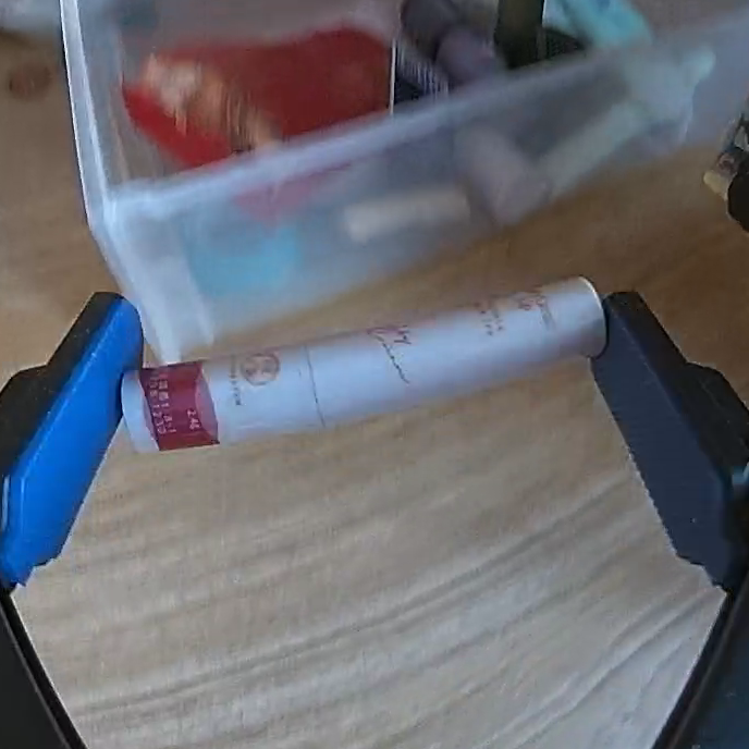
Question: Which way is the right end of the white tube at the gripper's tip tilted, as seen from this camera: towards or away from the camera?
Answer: Away from the camera.

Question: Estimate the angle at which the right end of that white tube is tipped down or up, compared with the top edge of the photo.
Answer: 12 degrees up.

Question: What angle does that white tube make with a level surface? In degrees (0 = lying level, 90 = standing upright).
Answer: 1 degree.

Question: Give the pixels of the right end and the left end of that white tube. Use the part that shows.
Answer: (x=603, y=313) and (x=123, y=418)

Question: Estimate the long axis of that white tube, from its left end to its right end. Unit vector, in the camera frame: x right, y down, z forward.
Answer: x=0.96, y=-0.22, z=0.15

